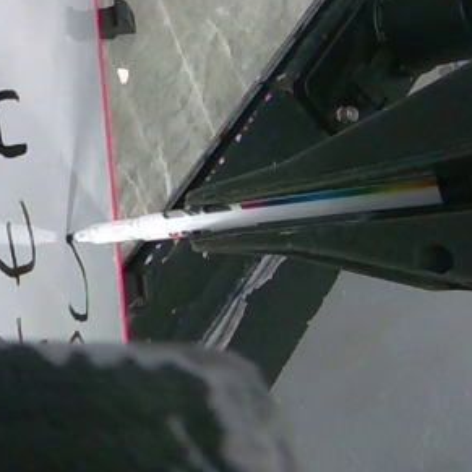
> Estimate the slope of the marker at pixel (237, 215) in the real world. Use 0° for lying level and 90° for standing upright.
60 deg
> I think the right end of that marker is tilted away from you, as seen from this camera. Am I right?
no
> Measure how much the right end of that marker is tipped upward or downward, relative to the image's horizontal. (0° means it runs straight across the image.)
up by 8 deg
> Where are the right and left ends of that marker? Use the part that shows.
(438, 189) and (72, 237)
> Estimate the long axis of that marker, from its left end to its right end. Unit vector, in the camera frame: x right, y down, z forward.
[0.95, -0.16, -0.28]
